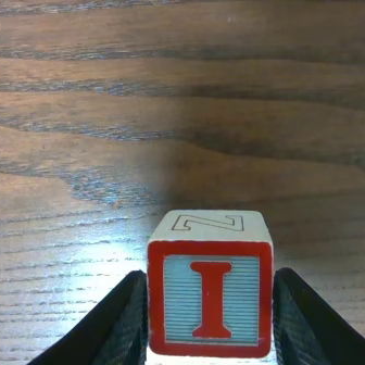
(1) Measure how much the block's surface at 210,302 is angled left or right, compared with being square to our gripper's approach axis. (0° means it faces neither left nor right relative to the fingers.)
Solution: left by 3 degrees
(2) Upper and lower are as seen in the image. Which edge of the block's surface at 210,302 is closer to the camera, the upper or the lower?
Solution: upper
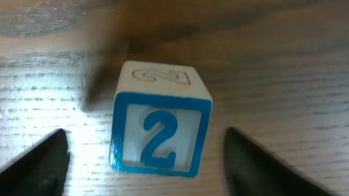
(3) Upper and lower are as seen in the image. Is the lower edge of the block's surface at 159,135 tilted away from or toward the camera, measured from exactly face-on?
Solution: away
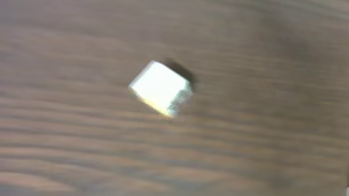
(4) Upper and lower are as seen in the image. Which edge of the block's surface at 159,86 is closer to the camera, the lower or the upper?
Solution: lower
